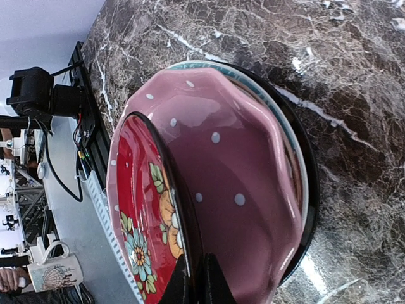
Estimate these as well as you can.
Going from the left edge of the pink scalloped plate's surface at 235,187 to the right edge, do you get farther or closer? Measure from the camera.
Closer
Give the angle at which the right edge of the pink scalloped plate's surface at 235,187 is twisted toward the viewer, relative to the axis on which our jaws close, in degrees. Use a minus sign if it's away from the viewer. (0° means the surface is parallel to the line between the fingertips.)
46
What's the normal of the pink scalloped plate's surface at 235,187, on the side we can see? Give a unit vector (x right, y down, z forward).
x=-0.70, y=-0.05, z=-0.71
